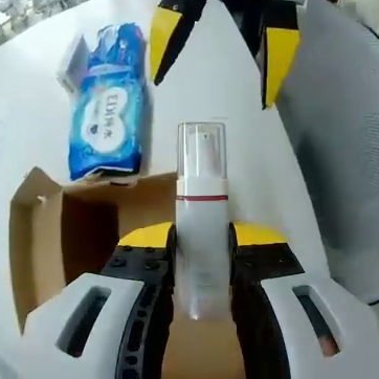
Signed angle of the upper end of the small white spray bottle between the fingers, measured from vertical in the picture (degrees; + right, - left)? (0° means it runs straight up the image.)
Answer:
-1
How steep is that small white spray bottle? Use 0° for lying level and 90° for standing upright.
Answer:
9 degrees
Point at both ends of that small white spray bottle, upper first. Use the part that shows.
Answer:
(201, 122) and (204, 319)
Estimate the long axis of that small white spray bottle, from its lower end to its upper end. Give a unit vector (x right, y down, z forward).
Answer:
x=0.00, y=-0.99, z=0.10
